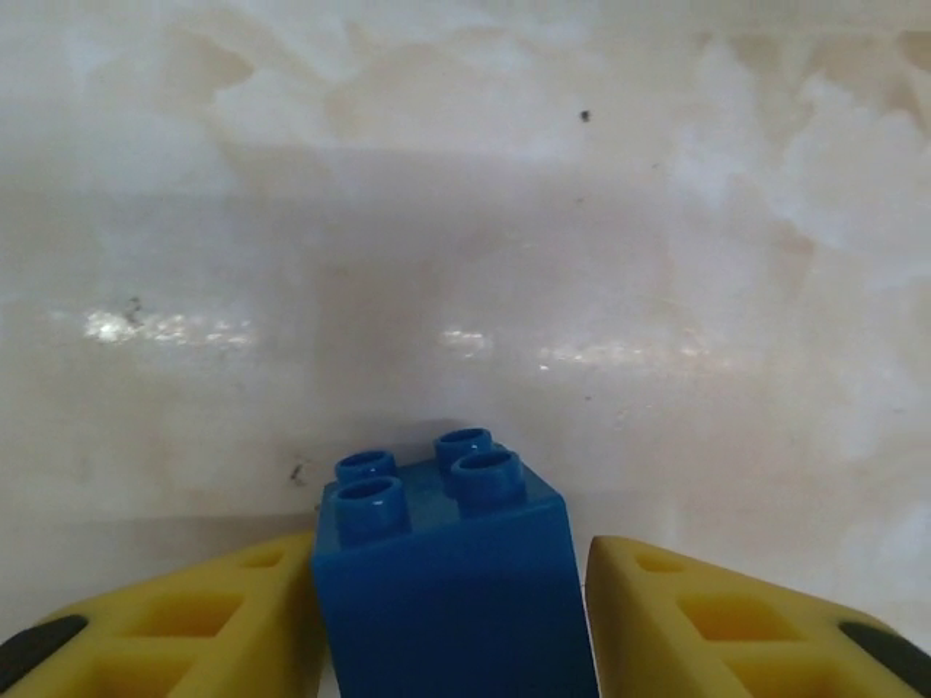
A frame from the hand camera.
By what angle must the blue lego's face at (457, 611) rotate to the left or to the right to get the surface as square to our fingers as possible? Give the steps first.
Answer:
Normal (right, down, forward): x=0.12, y=0.08, z=-0.99
Fingers: x=-0.01, y=-0.43, z=0.90
Result: turn it to the left by 7 degrees
